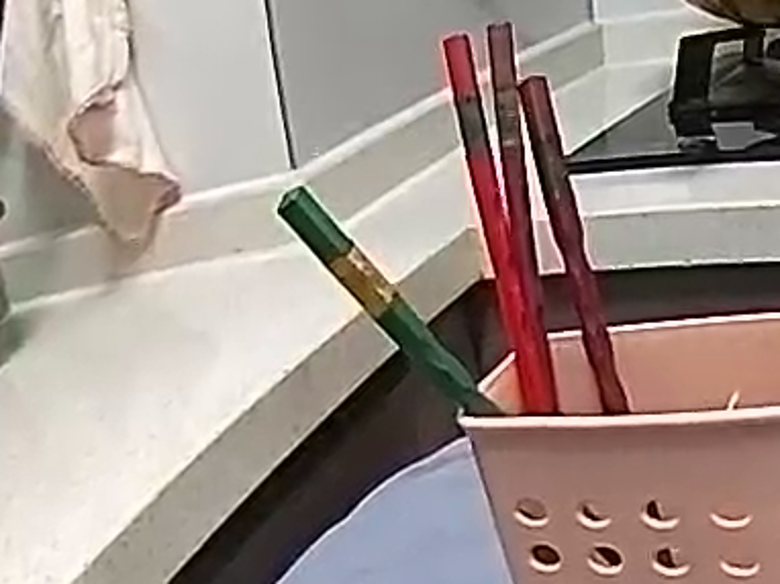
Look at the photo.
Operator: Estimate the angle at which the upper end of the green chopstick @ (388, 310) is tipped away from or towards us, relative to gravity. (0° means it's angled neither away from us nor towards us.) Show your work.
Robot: Ends: upper (285, 194); lower (494, 426)
Axis, lower to upper (right, down, forward): x=-0.65, y=-0.70, z=-0.27
Up: x=-0.27, y=-0.92, z=-0.27
Result: Towards us by 2°.
